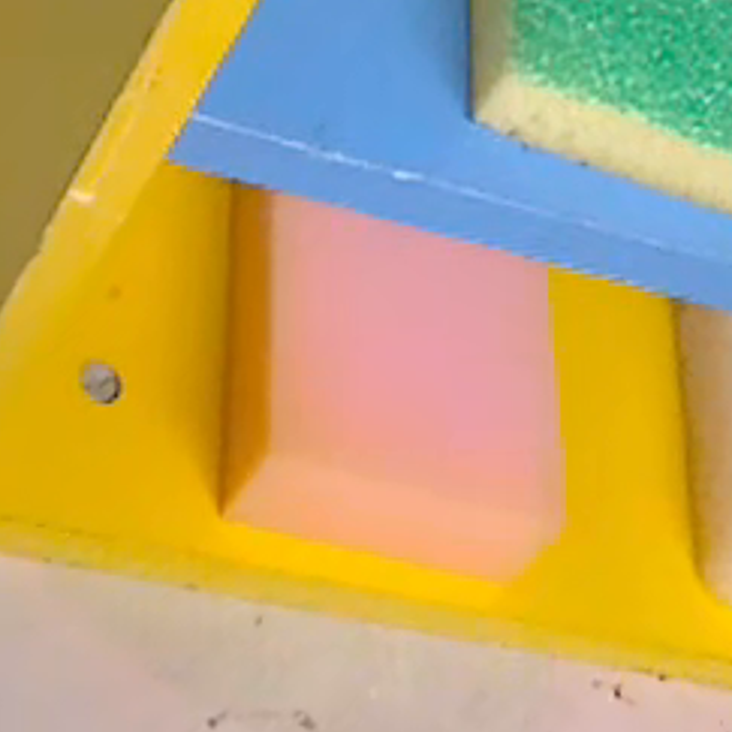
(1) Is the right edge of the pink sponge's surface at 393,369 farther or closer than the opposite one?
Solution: Farther.
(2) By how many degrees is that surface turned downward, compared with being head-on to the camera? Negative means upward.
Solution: -32
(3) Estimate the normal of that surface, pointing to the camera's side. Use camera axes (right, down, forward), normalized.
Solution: [0.40, -0.48, -0.78]
